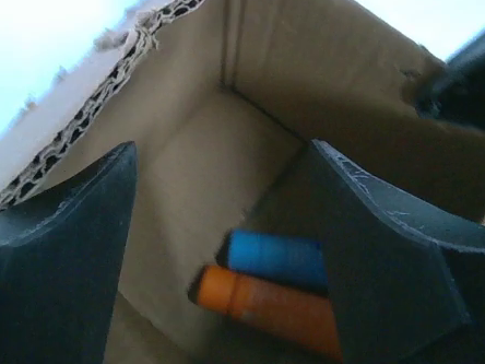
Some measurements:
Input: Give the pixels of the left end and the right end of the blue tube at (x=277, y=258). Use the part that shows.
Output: (x=227, y=247) and (x=329, y=270)
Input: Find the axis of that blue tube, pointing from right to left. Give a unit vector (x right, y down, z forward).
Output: (-0.98, -0.19, 0.05)
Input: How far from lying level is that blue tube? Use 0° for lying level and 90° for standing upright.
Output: 3 deg
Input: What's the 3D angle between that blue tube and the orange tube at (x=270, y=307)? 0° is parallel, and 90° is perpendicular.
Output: 7 deg
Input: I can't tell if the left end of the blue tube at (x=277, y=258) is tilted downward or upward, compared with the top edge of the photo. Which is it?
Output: Upward
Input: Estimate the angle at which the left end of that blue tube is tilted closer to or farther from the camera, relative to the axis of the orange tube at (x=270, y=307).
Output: Closer to the camera by 2 deg
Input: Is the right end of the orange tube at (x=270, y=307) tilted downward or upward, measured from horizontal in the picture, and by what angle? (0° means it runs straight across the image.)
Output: Downward by 20 deg
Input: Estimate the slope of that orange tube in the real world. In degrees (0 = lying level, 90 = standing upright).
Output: 4 deg
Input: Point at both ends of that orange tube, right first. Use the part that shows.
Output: (x=345, y=334) and (x=199, y=281)
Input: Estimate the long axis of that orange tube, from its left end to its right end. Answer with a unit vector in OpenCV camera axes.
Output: (0.95, 0.29, -0.09)
